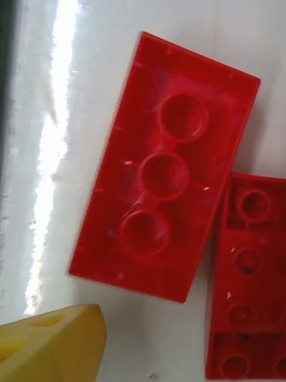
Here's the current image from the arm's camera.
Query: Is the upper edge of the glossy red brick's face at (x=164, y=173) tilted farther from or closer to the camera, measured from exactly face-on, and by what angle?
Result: Closer by 3 degrees
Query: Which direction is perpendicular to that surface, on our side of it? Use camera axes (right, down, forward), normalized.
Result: [-0.10, 0.10, -0.99]
